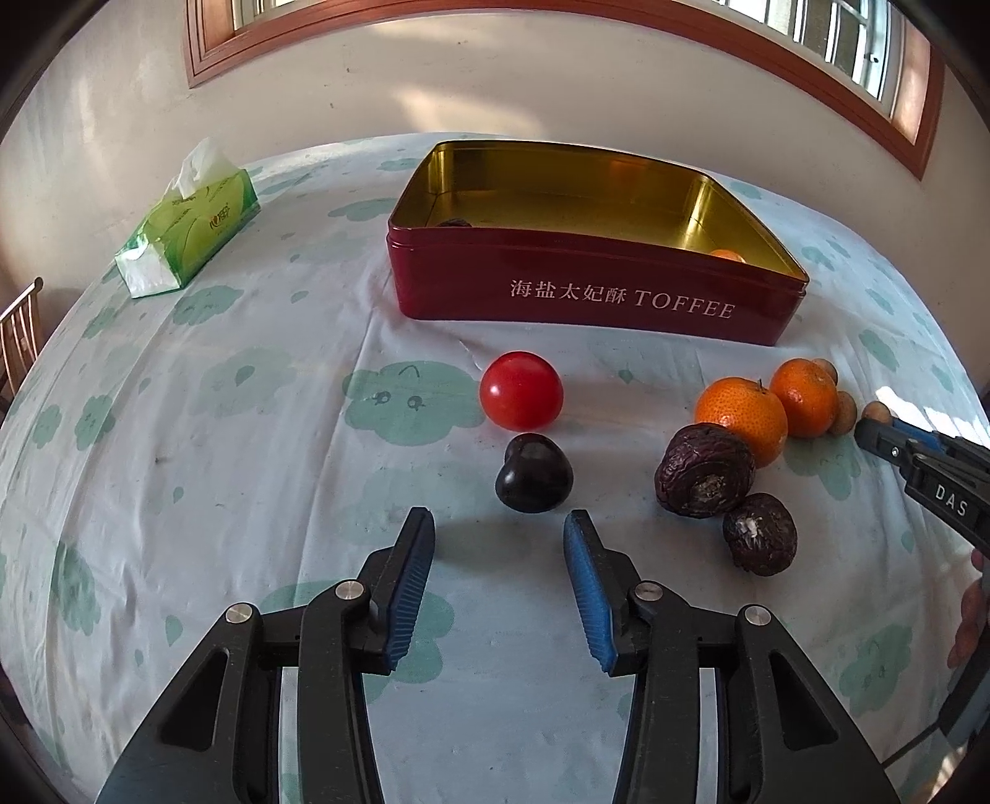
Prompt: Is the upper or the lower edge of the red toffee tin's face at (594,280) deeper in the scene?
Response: lower

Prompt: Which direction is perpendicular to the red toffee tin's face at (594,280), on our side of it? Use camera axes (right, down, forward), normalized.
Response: [-0.02, 0.78, -0.63]

